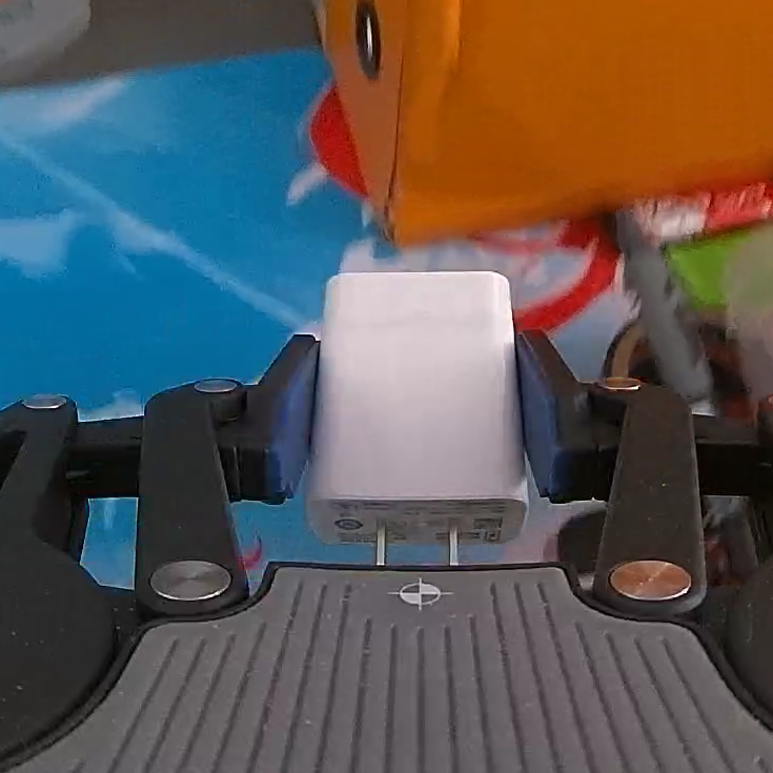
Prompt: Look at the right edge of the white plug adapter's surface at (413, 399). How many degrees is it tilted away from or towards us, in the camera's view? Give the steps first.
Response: Normal (right, down, forward): [-0.11, -0.51, -0.85]
Result: 5° towards

